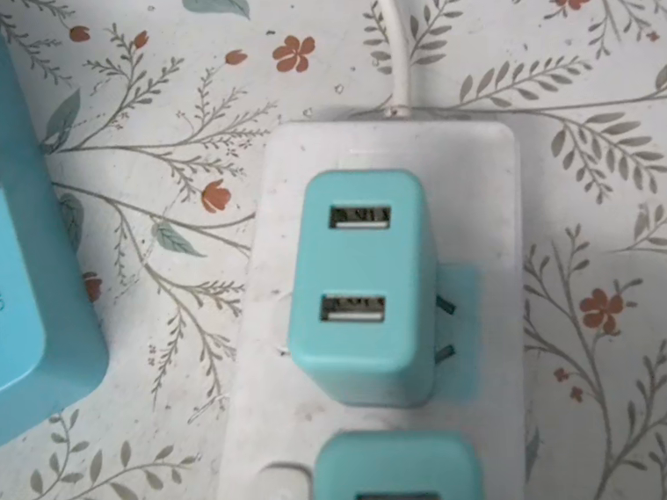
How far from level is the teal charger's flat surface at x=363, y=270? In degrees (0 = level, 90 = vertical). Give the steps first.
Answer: Normal (right, down, forward): (-0.23, -0.34, -0.91)
Up: (-0.21, -0.33, -0.92)
Result: 1°.
